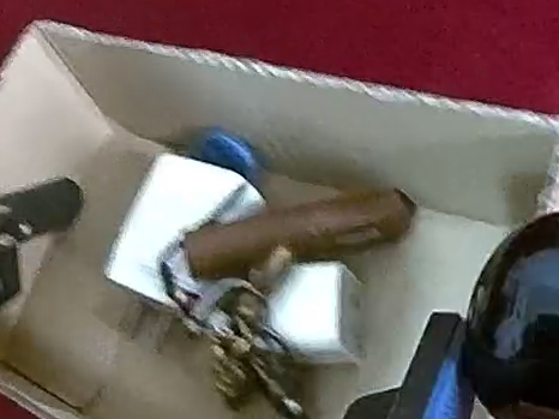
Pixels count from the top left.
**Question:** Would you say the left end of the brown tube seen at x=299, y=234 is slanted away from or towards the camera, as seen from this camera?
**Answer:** towards the camera

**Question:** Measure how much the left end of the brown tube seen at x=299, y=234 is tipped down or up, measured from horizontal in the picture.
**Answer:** 11 degrees down

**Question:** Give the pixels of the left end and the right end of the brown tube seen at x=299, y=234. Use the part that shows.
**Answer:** x=183, y=256 and x=415, y=211

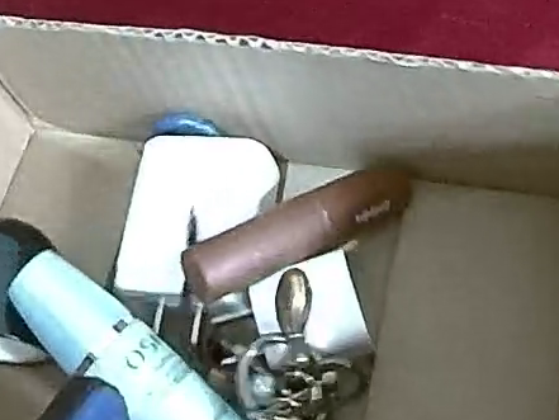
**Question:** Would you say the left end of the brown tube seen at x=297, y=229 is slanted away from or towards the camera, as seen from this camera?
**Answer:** towards the camera

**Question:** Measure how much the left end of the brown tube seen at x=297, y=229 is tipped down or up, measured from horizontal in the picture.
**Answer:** 26 degrees down

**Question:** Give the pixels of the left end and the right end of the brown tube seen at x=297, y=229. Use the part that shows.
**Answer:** x=184, y=284 and x=410, y=174

